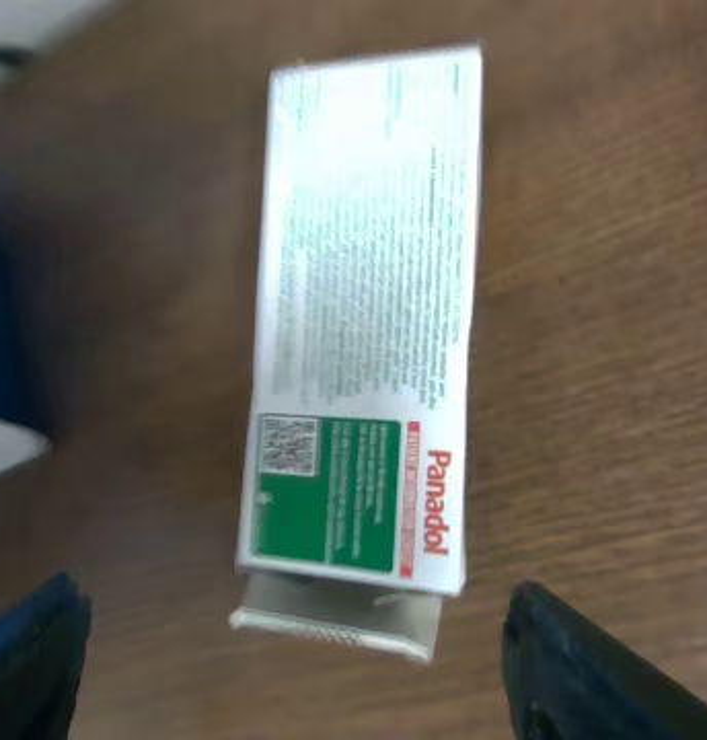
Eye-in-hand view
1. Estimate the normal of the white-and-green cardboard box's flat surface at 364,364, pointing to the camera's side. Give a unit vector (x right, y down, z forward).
[-0.34, -0.12, -0.93]
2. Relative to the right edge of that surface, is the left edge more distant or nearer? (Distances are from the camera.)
More distant.
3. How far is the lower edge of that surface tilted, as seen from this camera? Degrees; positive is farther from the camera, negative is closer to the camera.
-7
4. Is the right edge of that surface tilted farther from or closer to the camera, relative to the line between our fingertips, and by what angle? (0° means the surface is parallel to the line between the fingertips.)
25 deg closer to the camera.
